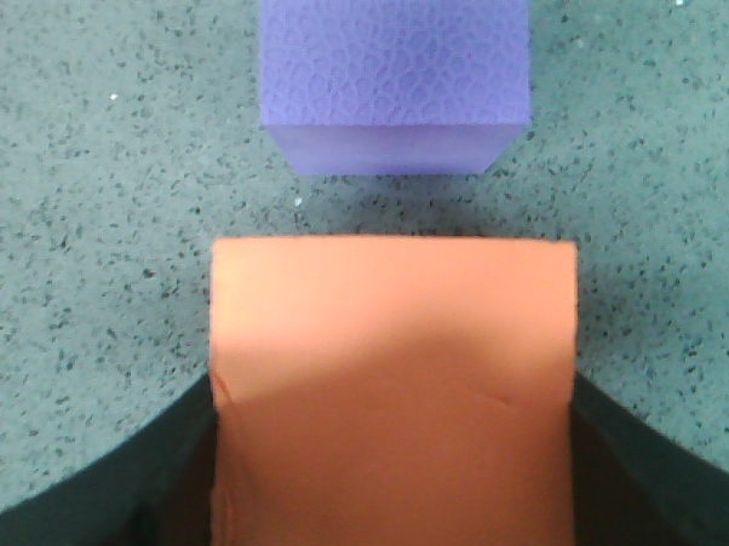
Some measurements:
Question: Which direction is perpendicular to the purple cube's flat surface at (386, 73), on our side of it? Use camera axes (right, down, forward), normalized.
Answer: (-0.05, -0.03, -1.00)

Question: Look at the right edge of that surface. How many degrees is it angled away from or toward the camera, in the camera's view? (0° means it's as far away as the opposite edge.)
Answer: toward the camera by 1°

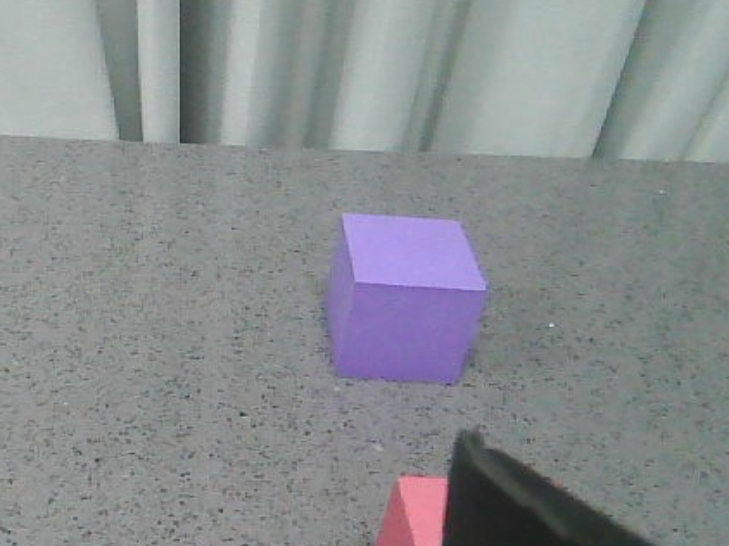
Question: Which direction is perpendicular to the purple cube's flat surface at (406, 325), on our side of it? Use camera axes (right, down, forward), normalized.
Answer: (0.11, 0.58, -0.81)

